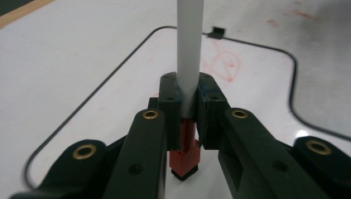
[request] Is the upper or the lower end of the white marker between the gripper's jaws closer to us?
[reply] Upper.
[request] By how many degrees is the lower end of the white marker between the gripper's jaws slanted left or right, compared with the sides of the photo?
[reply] 1° left.
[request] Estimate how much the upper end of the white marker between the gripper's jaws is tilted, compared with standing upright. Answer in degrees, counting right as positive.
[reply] 2
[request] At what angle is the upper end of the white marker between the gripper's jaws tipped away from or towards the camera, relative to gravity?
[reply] 26° away.
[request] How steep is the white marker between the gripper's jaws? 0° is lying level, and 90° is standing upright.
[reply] 64°.
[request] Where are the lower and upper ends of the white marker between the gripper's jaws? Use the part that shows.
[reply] (188, 118) and (190, 0)
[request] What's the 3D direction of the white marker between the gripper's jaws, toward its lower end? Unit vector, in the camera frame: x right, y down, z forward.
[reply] [0.02, 0.90, 0.43]
